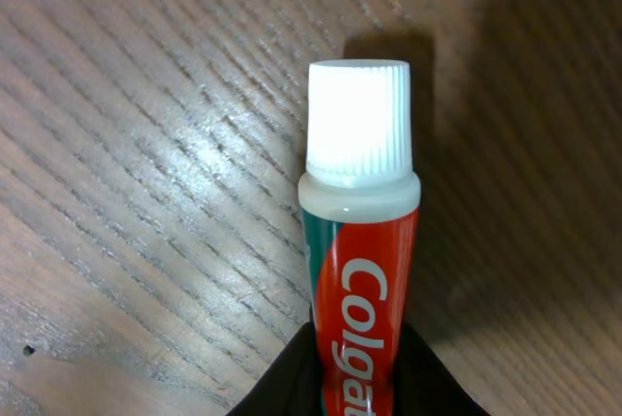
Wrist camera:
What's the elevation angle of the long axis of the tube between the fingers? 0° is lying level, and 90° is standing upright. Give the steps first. Ends: lower (355, 415); upper (358, 60)
Axis, upper to lower (right, down, forward): x=0.01, y=0.99, z=0.16
Up: x=-0.11, y=0.40, z=-0.91
Result: 14°
